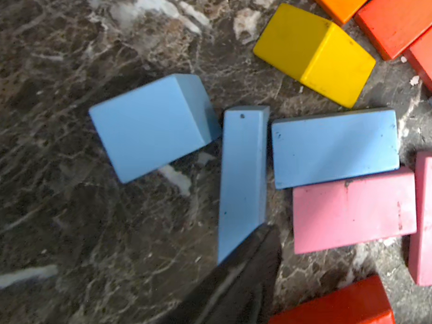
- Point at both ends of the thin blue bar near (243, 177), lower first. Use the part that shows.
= (238, 259) and (247, 106)
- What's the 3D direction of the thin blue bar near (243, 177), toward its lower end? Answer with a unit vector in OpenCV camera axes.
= [0.01, 0.98, 0.21]
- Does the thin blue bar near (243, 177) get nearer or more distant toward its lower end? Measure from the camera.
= More distant
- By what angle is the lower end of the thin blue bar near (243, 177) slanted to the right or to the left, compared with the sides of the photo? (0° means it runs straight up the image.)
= Left by 3°
